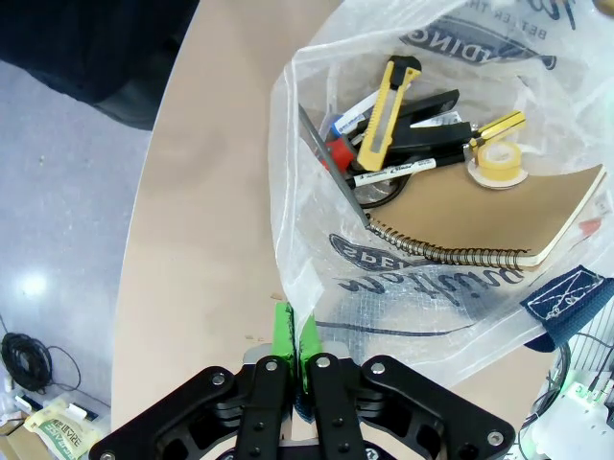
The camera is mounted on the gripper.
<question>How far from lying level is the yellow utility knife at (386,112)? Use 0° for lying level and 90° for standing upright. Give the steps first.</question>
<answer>Ends: upper (404,53); lower (367,170)
Axis, lower to upper (right, down, forward): (0.32, -0.94, -0.10)
Up: (-0.01, 0.08, -1.00)
Result: 1°.</answer>
